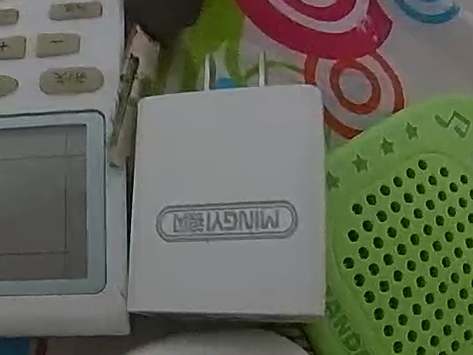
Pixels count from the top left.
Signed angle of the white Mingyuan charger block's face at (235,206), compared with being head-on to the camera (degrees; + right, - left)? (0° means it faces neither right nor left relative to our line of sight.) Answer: -5
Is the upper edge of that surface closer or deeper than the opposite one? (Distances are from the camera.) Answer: Deeper.
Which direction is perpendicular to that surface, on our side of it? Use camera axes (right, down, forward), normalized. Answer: (-0.09, -0.28, -0.96)
